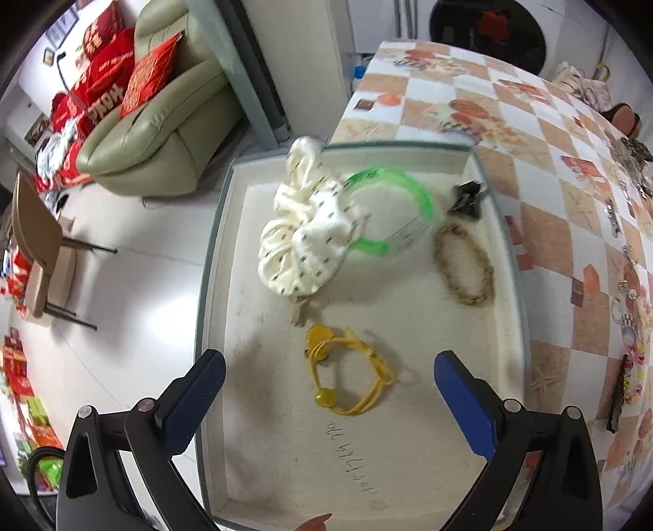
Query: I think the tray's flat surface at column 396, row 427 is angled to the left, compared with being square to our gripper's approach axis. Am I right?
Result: yes
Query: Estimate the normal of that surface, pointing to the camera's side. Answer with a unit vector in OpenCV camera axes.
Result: x=-0.16, y=-0.37, z=-0.92
